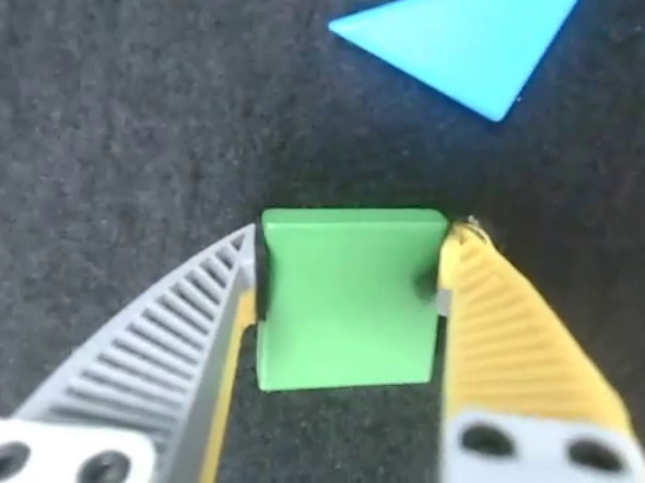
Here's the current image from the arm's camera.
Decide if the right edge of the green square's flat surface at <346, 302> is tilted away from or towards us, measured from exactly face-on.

Away from us.

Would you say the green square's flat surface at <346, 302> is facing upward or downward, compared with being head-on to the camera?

Downward.

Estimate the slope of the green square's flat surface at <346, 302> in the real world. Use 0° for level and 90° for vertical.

5 deg.

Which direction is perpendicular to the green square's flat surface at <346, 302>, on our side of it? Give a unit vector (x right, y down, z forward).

(0.10, 0.44, -0.89)

